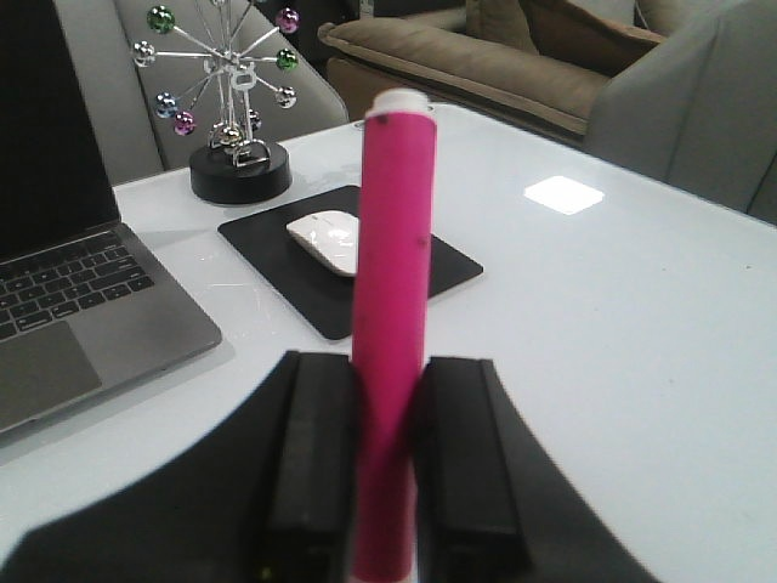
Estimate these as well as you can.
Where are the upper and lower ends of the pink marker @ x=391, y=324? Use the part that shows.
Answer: x=401, y=89 and x=379, y=582
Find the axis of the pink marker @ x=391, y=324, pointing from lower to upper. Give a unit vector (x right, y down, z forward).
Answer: (0.05, -1.00, -0.06)
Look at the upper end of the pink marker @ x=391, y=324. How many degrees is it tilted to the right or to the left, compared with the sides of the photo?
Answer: 3° to the right.
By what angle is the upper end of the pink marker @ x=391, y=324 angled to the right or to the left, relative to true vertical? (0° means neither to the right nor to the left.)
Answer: 1° to the right.
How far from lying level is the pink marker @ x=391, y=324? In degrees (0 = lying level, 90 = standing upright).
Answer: 56°.
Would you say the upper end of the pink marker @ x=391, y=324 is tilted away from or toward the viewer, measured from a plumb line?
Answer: Away from the viewer.
